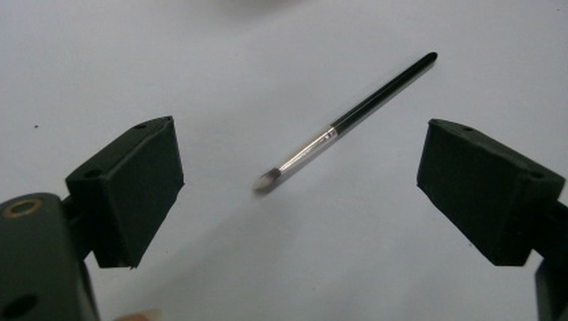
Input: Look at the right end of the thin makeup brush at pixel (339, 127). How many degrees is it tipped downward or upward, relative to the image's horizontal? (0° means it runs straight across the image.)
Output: up by 37°
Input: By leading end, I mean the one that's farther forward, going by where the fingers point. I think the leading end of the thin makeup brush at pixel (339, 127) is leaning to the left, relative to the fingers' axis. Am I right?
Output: nope
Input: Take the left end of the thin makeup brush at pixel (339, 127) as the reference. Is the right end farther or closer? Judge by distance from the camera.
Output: farther
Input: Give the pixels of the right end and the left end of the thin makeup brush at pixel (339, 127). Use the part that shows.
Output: (437, 54) and (254, 190)
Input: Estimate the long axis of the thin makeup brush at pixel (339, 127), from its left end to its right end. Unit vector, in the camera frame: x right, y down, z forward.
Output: (0.76, -0.56, 0.33)
